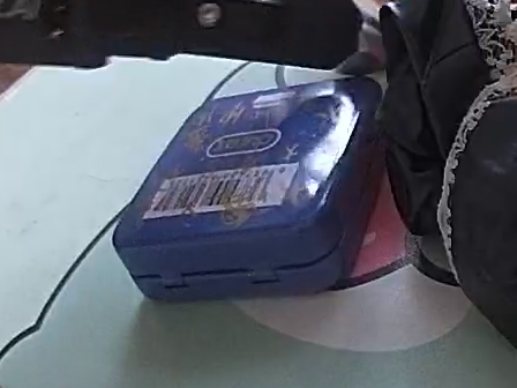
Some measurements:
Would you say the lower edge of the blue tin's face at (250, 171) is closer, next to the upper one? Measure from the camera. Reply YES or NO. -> YES
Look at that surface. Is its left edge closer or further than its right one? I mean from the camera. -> Further
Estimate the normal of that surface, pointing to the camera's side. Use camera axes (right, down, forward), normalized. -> [-0.39, -0.75, -0.54]
